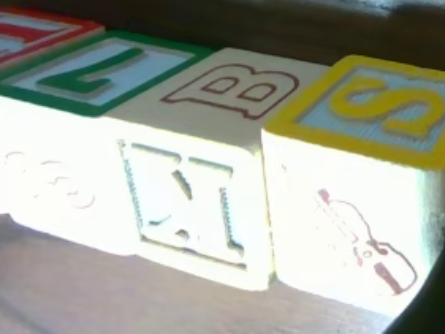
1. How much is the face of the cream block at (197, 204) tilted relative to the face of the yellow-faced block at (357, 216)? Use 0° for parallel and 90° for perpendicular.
2 deg
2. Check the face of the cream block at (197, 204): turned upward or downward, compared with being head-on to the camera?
down
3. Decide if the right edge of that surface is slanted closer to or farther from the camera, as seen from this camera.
closer
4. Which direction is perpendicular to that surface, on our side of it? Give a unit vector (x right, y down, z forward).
(-0.59, 0.49, -0.64)
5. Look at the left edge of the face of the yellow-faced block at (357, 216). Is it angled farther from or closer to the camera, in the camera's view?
farther
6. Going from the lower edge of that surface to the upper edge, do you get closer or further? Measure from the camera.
closer
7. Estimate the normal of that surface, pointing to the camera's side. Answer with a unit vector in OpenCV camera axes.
(-0.61, 0.49, -0.62)
